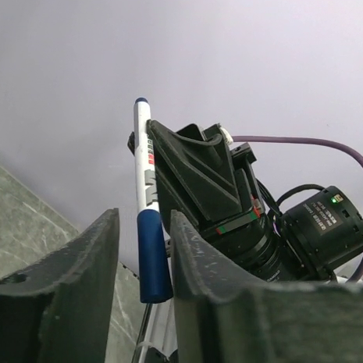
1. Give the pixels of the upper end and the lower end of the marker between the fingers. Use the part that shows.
<137, 98> and <158, 303>
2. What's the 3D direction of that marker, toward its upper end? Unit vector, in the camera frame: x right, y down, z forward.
x=-0.14, y=-0.73, z=0.67
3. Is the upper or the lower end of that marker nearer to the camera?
lower
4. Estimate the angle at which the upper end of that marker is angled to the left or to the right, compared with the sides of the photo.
6 deg left
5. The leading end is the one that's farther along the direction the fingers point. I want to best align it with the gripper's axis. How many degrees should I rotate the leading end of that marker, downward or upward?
turn it 5 deg up
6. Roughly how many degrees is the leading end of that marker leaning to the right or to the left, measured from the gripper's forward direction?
6 deg left
